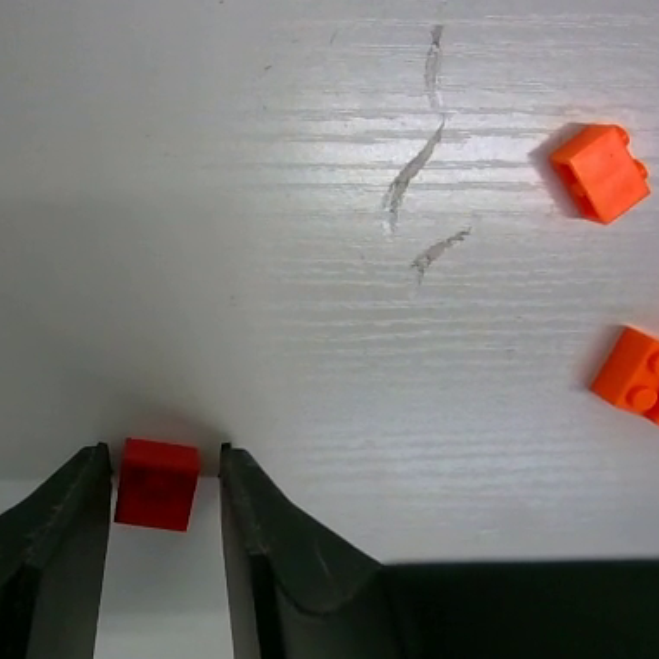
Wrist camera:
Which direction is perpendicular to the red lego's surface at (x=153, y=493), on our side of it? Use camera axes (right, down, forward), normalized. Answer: x=0.18, y=0.33, z=-0.93
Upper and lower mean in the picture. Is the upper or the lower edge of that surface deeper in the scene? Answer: lower
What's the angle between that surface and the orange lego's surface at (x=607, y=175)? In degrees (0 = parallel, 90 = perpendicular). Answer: 3°
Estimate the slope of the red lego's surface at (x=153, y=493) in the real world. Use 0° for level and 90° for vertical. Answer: 3°
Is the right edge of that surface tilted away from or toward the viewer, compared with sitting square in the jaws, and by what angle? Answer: toward by 1°
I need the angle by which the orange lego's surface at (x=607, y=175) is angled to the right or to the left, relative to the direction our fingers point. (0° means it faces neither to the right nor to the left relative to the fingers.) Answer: right by 1°
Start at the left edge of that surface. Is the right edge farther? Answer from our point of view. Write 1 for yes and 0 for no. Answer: 1
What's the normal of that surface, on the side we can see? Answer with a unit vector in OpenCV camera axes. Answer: x=0.20, y=0.29, z=-0.93
